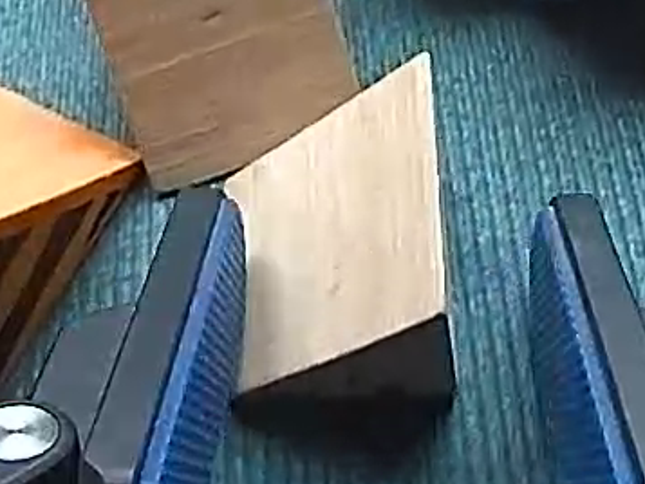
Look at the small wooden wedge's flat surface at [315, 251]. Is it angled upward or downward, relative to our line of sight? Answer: upward
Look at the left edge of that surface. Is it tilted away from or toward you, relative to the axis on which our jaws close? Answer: away from me
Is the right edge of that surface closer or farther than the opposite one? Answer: closer
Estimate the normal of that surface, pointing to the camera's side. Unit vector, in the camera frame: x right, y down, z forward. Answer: x=-0.75, y=-0.23, z=-0.62
